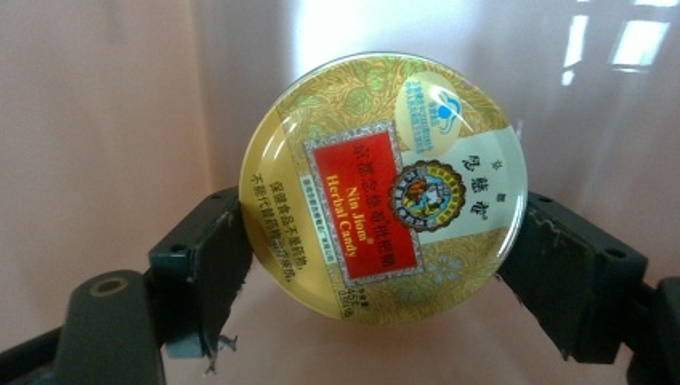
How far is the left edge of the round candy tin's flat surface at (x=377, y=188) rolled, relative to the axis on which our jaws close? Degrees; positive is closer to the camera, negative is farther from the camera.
-3
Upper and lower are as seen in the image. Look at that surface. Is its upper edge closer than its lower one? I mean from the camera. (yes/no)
Yes
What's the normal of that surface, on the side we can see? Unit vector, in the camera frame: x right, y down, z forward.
(-0.05, 0.30, -0.95)
